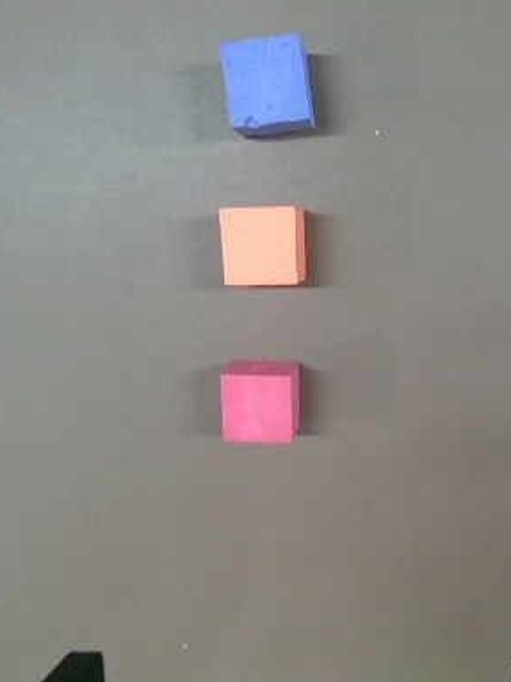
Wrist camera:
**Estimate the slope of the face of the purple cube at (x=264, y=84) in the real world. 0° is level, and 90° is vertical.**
1 degree

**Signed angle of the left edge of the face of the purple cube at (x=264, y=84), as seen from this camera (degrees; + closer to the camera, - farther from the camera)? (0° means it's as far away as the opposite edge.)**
-8

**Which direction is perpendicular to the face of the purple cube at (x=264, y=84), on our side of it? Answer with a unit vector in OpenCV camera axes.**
x=-0.15, y=0.18, z=-0.97

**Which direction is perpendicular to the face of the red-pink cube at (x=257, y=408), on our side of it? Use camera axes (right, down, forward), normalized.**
x=-0.18, y=0.16, z=-0.97

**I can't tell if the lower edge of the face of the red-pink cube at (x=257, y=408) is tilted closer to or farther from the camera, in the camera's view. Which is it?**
farther from the camera

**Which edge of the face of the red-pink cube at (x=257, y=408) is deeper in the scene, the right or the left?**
the left edge

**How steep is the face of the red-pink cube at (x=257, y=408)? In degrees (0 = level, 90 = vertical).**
1 degree

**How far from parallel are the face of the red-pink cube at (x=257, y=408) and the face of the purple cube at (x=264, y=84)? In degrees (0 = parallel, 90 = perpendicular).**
2 degrees

